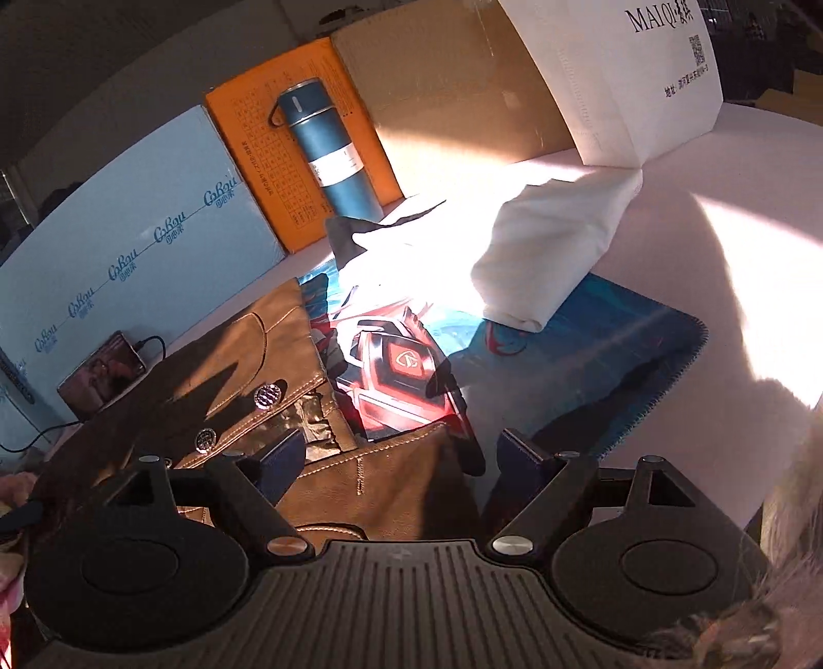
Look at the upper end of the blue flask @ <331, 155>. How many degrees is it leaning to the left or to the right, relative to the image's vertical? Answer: 27° left
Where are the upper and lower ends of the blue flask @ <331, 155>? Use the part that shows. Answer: <295, 85> and <367, 226>
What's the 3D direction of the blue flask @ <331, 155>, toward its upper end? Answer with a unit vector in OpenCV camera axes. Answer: [-0.36, -0.72, -0.59]
